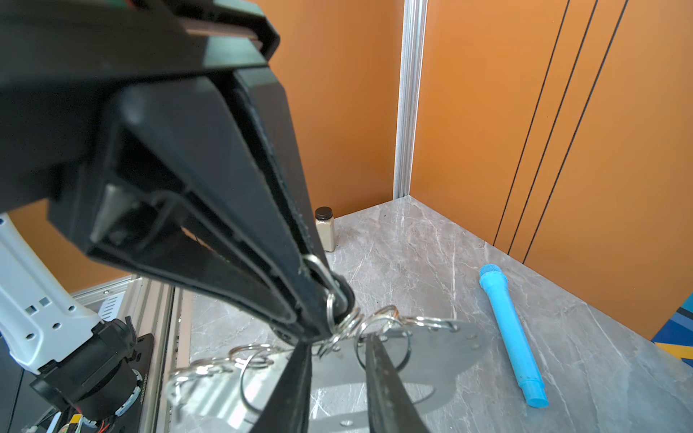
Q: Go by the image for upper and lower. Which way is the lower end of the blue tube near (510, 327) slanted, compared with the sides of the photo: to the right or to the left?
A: right
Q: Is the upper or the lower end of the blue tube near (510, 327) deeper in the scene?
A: the upper end
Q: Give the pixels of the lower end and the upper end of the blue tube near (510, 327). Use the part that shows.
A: (539, 407) and (487, 264)
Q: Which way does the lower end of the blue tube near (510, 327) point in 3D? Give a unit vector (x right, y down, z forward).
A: (-0.18, 0.58, -0.80)
